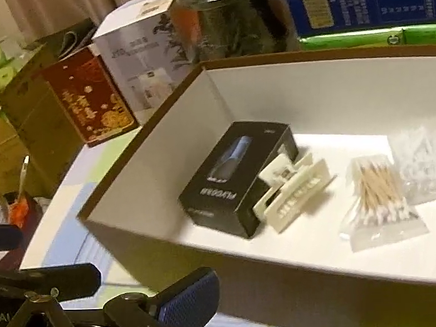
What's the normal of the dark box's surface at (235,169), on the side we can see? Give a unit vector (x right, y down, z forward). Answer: [-0.40, -0.69, -0.60]
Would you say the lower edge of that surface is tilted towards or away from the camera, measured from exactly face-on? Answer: Towards.
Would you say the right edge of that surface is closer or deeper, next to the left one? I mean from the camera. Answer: Closer.
